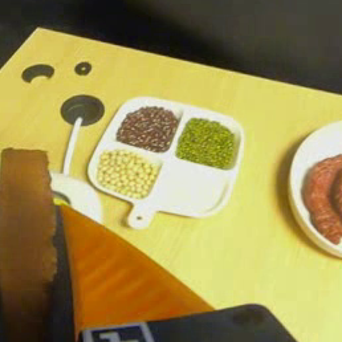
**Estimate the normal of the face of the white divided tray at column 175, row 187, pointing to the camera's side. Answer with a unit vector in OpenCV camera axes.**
[0.14, -0.54, -0.83]

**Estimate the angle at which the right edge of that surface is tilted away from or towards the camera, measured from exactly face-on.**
away by 10 degrees

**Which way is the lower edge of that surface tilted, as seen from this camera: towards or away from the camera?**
towards

